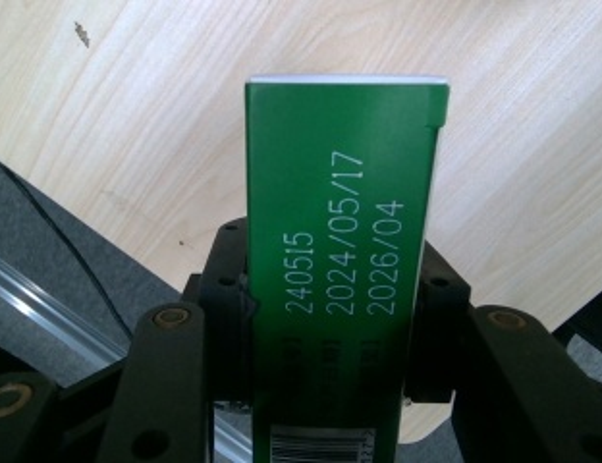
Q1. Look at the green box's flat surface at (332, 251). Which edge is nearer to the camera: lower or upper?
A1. The upper edge.

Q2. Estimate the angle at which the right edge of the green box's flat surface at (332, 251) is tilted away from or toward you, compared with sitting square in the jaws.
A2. 2 degrees toward me.

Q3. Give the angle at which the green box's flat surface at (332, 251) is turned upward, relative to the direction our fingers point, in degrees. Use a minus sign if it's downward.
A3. -1

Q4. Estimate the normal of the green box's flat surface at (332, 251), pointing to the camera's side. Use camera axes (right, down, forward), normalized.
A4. (0.02, 0.32, -0.95)

